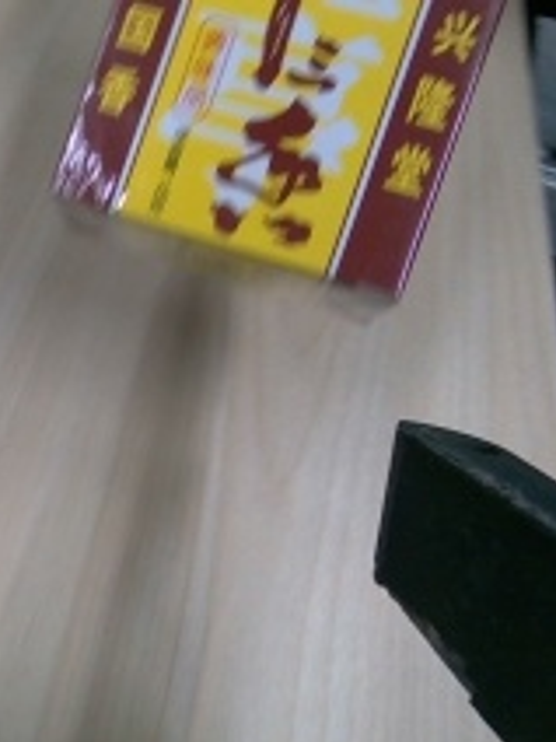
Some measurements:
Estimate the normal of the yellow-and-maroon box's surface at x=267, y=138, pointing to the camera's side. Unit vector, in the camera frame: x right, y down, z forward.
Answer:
(0.10, -0.05, -0.99)
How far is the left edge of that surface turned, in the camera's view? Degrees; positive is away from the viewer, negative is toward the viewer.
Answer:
-5
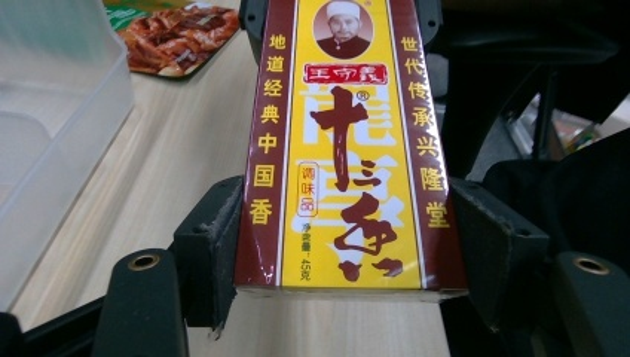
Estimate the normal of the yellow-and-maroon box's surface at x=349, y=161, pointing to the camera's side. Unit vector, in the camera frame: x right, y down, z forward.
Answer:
(-0.01, -0.47, -0.88)
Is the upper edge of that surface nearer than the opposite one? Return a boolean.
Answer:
false
